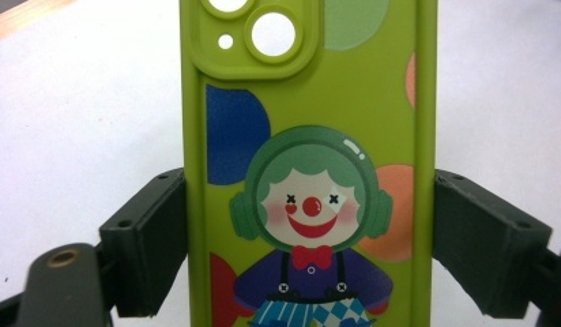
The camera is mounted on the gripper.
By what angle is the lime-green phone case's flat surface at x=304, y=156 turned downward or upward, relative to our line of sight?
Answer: Downward by 3°
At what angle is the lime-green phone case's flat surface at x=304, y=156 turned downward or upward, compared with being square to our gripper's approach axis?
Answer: Upward by 13°
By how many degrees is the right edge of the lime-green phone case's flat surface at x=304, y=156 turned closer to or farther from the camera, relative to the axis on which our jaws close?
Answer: Closer to the camera by 1°
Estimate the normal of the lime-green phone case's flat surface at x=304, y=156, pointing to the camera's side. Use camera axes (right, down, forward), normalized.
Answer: [-0.02, 0.08, -1.00]
